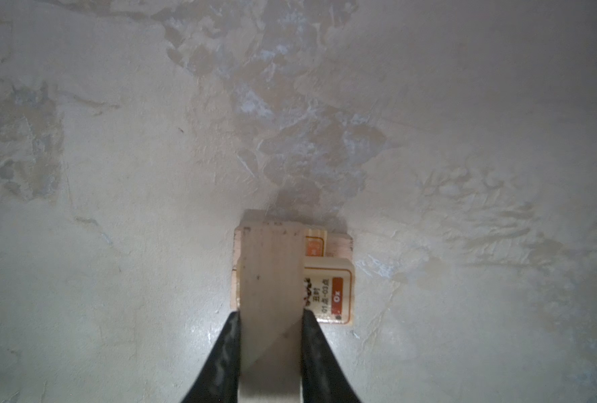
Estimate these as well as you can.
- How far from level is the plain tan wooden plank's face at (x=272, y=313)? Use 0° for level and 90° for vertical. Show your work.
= Normal (right, down, forward): x=0.11, y=-0.06, z=-0.99
Up: x=0.05, y=0.08, z=-1.00
Result: 8 degrees
